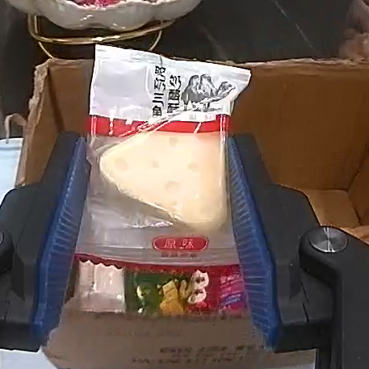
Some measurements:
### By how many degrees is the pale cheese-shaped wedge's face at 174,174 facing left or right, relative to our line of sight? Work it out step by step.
Normal (right, down, forward): [0.02, -0.30, -0.95]
Result: 0°

